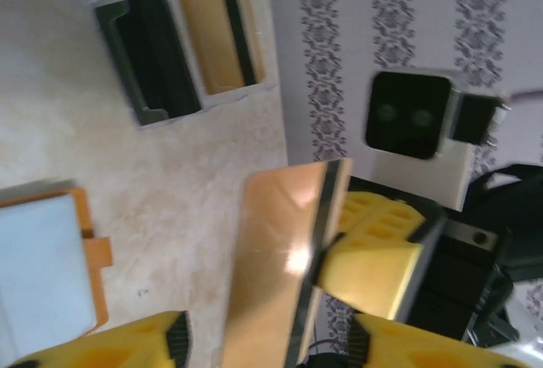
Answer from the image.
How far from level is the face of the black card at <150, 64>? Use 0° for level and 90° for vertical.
69°.
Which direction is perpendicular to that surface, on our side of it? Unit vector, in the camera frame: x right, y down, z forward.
(0.06, 0.42, -0.91)
